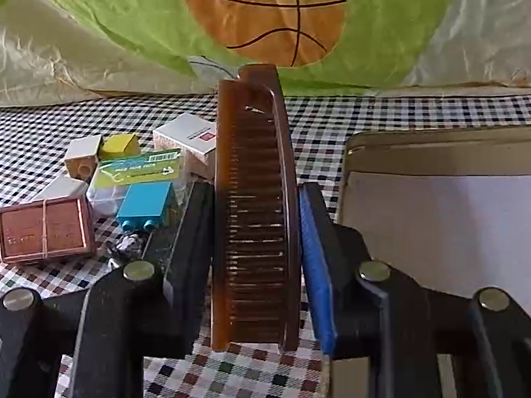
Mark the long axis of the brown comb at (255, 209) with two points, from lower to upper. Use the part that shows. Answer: (259, 351) and (250, 64)
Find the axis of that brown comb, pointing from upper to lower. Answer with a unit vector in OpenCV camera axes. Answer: [0.04, 0.94, -0.34]
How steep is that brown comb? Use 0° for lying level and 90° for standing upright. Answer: 30 degrees
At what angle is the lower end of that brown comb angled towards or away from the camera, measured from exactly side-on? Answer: 21 degrees towards the camera
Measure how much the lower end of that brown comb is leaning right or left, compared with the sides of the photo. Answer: 2 degrees right
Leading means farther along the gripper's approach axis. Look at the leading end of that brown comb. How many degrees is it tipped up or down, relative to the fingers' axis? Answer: 40 degrees up
